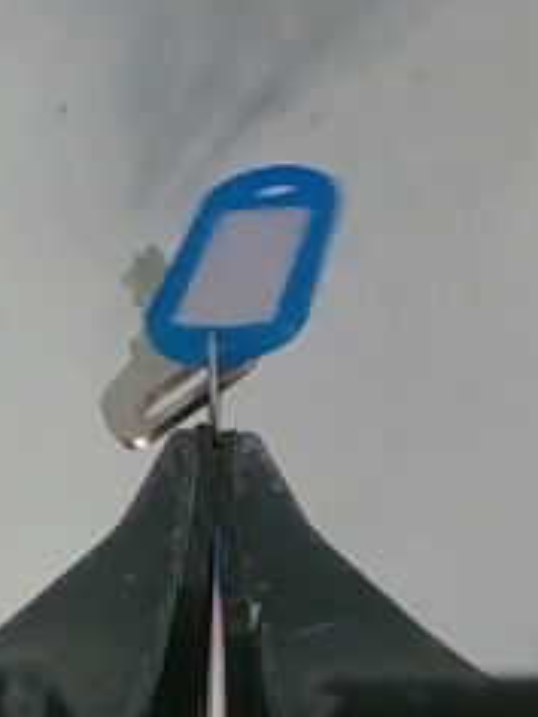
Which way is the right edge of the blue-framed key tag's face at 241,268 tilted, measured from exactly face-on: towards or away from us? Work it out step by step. Normal (right, down, forward): [-0.09, -0.78, -0.62]
Result: towards
